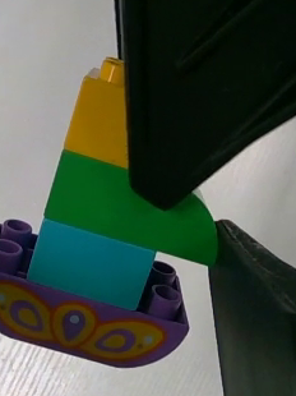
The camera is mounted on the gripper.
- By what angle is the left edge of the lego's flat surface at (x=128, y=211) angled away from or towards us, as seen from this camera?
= 0 degrees.
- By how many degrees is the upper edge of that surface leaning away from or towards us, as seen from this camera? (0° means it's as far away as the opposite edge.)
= Towards us by 20 degrees.
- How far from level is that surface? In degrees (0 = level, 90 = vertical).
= 35 degrees.
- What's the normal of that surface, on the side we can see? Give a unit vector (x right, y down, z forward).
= (0.04, 0.32, -0.95)
